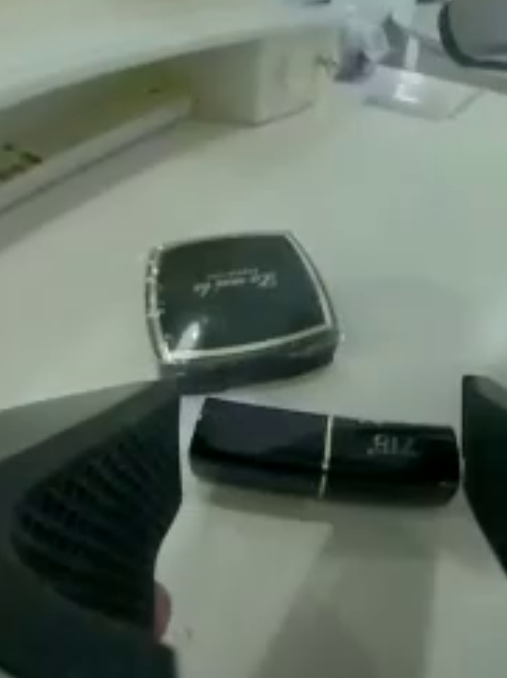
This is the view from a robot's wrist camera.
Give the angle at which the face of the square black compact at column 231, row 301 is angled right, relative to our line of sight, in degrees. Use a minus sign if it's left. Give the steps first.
Normal (right, down, forward): (0.00, -0.61, -0.79)
Result: -2
